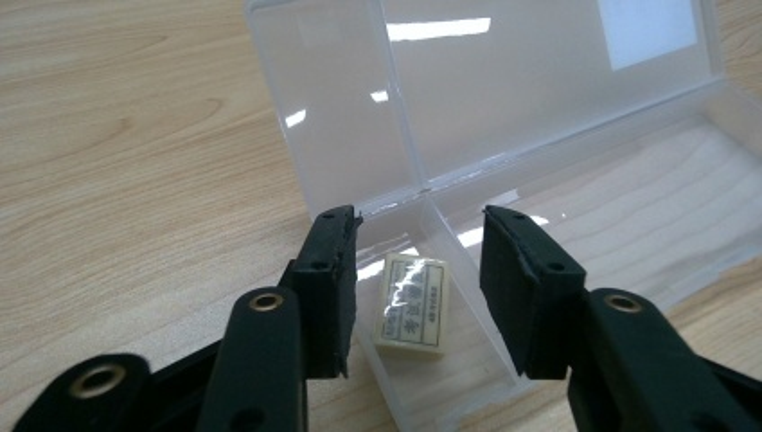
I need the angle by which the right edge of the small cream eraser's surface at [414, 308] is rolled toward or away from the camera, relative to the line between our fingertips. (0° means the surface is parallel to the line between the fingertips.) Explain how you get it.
Normal (right, down, forward): [0.03, -0.56, -0.83]
Line between the fingertips: [1.00, 0.00, 0.00]
Result: Away from the camera by 2 deg
